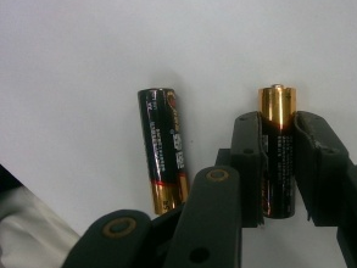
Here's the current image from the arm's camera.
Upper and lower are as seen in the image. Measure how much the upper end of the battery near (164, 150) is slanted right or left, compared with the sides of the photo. 8° left
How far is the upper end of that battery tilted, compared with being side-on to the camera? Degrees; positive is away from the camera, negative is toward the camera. -7
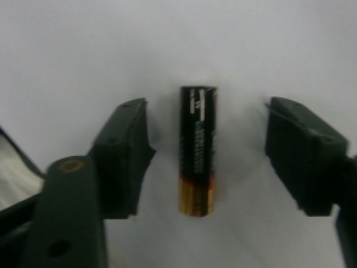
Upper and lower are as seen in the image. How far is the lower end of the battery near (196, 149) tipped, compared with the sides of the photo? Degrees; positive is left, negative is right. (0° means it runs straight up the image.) 1
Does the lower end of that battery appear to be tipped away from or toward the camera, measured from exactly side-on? away
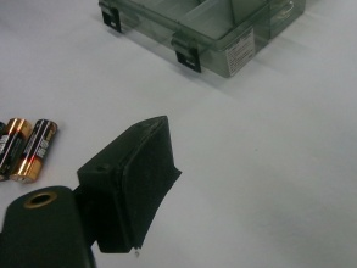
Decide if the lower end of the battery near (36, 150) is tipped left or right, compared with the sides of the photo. left
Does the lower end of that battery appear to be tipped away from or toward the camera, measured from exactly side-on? toward
